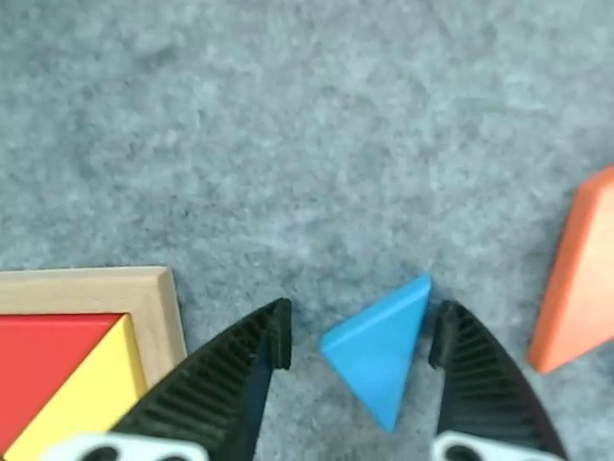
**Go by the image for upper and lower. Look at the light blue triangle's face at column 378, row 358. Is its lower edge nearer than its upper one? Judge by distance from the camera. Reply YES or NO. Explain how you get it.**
Normal (right, down, forward): (-0.10, 0.29, -0.95)
Result: NO

